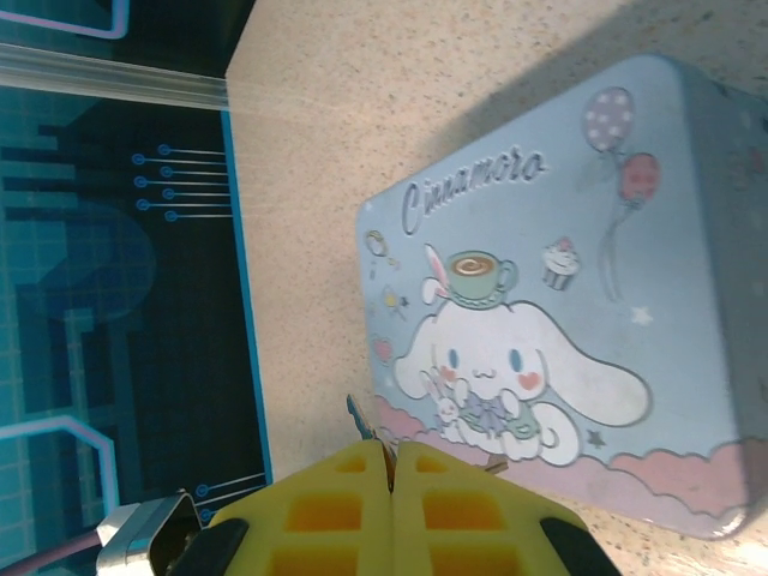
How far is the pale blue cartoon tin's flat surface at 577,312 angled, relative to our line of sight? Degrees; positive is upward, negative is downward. -8
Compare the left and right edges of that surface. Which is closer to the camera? the right edge
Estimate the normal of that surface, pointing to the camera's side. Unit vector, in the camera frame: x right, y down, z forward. [-0.85, 0.08, -0.52]
